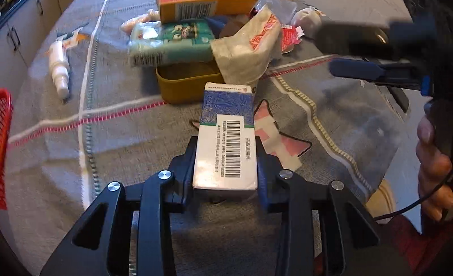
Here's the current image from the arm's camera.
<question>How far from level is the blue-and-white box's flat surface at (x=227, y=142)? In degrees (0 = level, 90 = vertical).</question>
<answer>5 degrees.</answer>
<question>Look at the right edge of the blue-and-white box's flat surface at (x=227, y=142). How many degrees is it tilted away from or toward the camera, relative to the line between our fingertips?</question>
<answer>Away from the camera by 3 degrees.</answer>
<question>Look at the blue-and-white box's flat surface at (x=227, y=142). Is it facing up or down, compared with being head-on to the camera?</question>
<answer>Up.</answer>
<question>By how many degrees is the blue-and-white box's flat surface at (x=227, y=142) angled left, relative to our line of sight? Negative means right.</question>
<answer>-5</answer>
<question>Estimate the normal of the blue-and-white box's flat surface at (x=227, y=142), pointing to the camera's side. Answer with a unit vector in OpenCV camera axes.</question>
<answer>x=0.07, y=-0.43, z=-0.90</answer>
